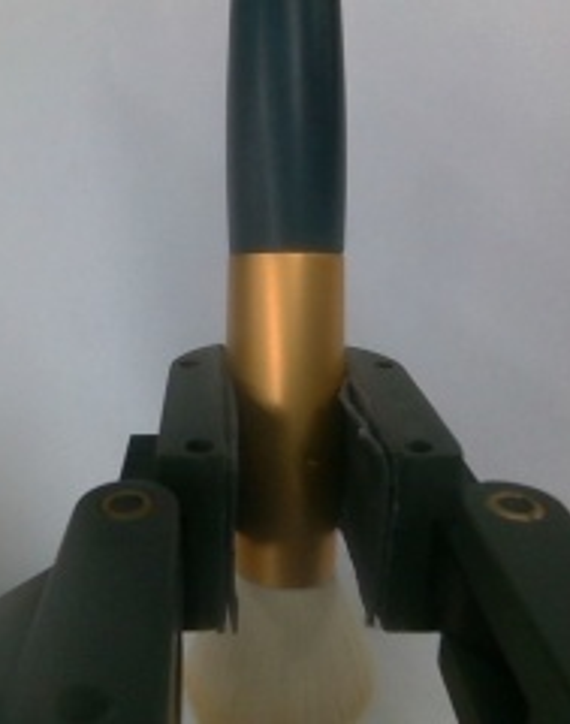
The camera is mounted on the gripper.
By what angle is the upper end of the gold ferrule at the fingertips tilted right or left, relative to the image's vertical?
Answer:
0°
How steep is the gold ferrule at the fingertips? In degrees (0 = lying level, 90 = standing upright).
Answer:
36°
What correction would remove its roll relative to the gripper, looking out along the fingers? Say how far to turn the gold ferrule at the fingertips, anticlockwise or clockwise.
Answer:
turn it 2° clockwise
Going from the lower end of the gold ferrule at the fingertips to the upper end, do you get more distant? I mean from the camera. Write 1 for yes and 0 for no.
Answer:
0
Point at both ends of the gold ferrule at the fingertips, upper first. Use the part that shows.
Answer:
(289, 254) and (288, 587)
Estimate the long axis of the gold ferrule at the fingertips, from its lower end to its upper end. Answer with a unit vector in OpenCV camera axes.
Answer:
(0.00, -0.97, -0.26)
